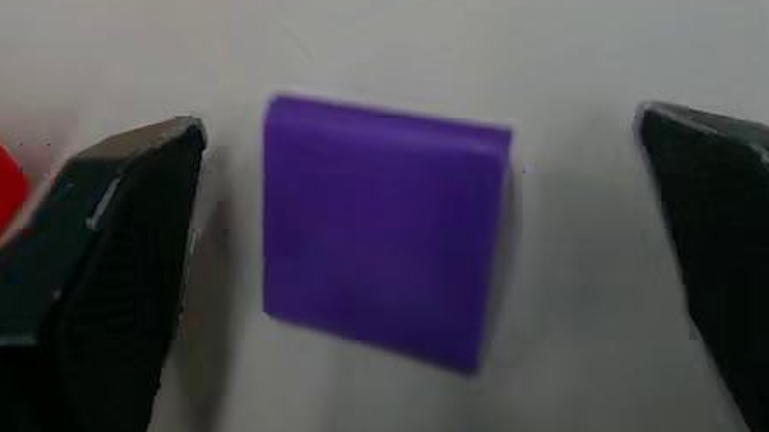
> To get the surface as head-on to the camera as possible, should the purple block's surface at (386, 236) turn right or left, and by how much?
Turn it right by 14°
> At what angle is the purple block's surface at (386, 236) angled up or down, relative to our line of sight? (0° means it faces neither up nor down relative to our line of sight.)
Down by 29°
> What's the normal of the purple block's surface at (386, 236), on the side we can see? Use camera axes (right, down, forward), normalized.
(-0.21, 0.45, -0.87)
